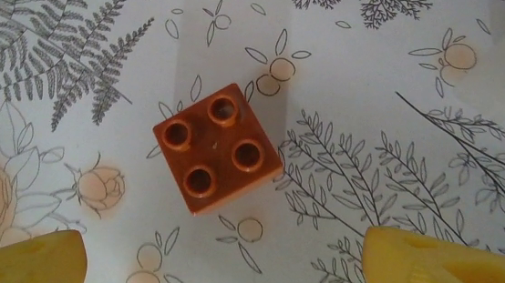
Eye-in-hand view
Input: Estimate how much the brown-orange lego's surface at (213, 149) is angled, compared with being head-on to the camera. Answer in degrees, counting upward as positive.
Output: 7
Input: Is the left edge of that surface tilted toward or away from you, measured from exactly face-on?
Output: Away
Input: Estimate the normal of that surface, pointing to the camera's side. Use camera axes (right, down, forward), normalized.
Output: x=-0.11, y=-0.14, z=-0.98
